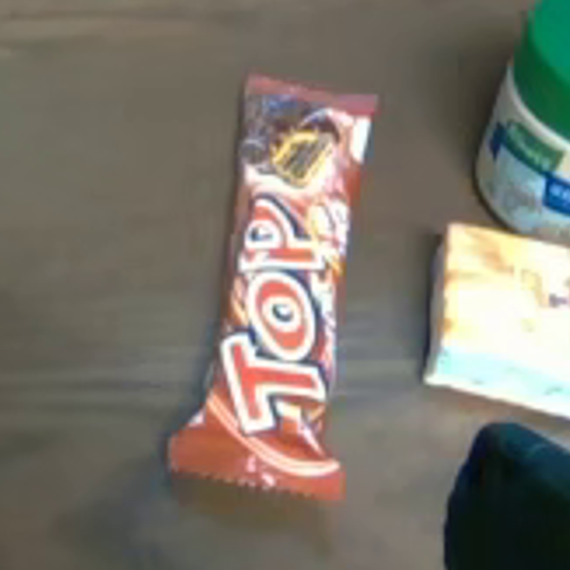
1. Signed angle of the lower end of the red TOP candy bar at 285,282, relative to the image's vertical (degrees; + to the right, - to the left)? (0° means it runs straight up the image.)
-8
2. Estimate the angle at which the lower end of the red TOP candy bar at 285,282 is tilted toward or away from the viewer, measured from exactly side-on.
Toward by 31 deg
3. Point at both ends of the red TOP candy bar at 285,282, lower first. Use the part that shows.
258,488 and 312,84
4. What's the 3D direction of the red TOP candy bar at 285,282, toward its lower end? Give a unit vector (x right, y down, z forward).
(-0.13, 0.85, -0.51)
